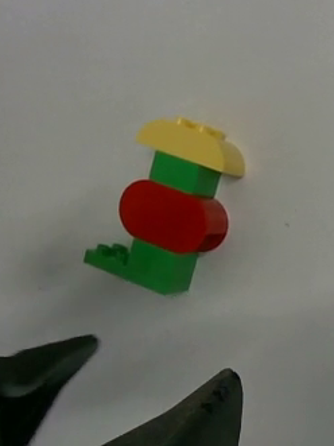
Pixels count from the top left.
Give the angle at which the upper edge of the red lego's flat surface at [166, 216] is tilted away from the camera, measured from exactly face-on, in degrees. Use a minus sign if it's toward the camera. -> -1
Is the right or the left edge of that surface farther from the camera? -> the left edge
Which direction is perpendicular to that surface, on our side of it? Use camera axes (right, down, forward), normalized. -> [-0.50, 0.03, -0.87]
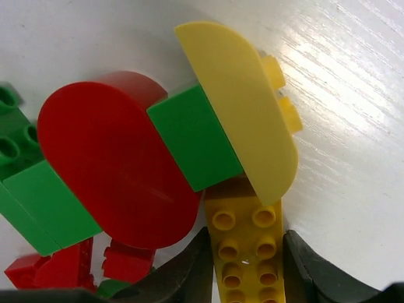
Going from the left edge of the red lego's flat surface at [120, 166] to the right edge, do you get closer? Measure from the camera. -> yes
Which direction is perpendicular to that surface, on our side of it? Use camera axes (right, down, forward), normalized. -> [-0.12, 0.35, -0.93]
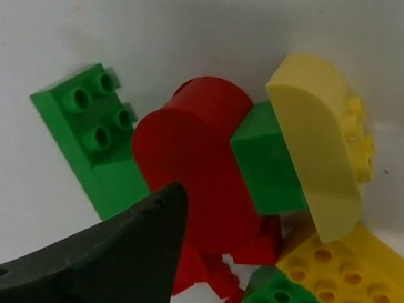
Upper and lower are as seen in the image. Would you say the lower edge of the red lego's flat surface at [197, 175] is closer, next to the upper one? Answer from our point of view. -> no
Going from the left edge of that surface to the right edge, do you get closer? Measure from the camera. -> yes
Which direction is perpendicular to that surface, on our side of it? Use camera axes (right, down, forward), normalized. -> [-0.36, 0.52, -0.77]
